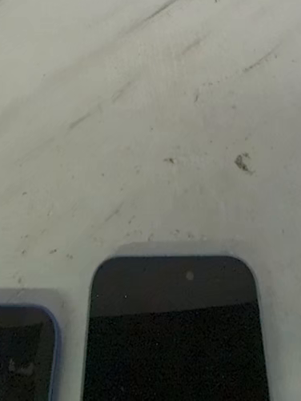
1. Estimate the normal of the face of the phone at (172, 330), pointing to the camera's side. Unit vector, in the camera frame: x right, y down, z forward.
(-0.12, -0.44, -0.89)
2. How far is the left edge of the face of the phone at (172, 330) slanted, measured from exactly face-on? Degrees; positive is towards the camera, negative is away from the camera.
-6
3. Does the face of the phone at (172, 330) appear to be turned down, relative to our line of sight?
no
